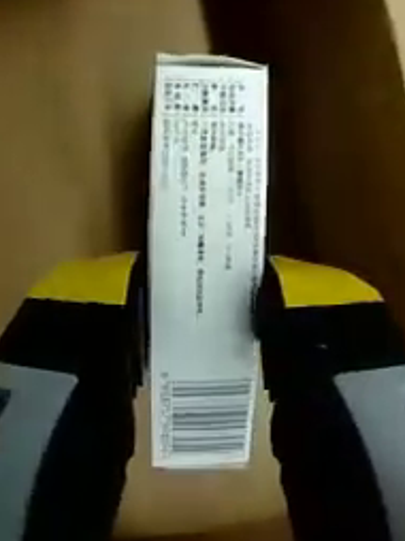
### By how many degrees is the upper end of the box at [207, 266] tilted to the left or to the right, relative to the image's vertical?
Right by 2 deg.

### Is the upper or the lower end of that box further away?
Lower.

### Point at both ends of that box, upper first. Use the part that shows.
[212, 57] and [198, 469]

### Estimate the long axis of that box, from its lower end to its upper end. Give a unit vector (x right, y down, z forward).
x=0.03, y=-0.95, z=-0.32

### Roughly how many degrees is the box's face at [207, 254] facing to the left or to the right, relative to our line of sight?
Right by 8 deg.

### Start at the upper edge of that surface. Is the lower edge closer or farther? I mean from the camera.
Farther.

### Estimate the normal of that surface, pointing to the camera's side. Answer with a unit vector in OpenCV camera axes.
x=0.13, y=0.31, z=-0.94

